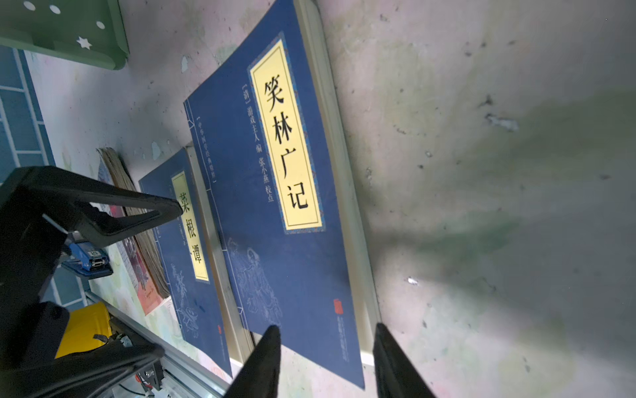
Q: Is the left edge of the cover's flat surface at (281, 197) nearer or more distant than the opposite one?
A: more distant
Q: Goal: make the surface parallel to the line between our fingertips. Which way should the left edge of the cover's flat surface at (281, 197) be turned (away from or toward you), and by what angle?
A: turn it toward me by 36°
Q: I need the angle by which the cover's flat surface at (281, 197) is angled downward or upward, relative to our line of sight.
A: downward by 13°
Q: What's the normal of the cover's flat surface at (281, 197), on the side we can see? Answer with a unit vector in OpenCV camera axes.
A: [-0.59, 0.15, -0.79]
